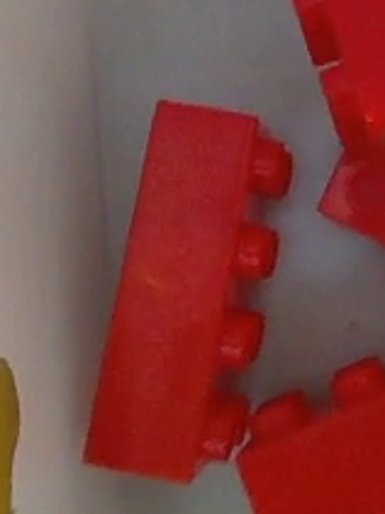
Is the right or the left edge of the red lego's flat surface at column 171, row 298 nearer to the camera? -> Right
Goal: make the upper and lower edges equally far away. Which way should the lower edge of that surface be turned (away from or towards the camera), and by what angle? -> Turn it away from the camera by 1°
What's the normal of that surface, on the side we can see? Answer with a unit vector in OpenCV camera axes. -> (-0.17, -0.05, -0.98)
